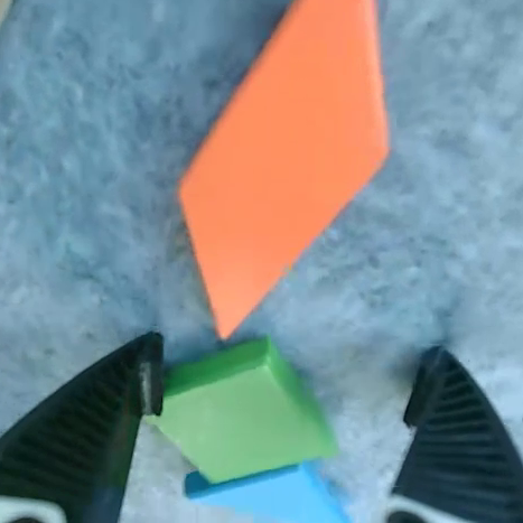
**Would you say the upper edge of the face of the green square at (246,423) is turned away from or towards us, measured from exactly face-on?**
towards

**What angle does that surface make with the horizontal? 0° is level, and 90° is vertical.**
2°

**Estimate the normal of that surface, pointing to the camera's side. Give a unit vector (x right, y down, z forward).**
(-0.05, 0.60, -0.80)

